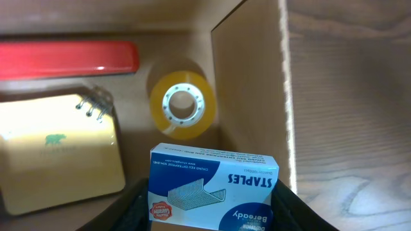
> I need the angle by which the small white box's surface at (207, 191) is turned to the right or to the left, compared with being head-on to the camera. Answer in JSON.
{"direction": "left", "degrees": 3}
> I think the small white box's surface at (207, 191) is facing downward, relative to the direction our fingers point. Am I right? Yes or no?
no
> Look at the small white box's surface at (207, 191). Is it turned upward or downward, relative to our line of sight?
down
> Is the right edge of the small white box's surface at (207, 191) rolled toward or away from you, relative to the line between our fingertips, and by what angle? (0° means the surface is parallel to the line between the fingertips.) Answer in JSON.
{"direction": "toward", "degrees": 3}
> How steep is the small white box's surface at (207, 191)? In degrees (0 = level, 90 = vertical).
21°
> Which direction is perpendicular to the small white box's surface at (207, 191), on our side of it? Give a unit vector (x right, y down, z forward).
[-0.06, 0.11, -0.99]
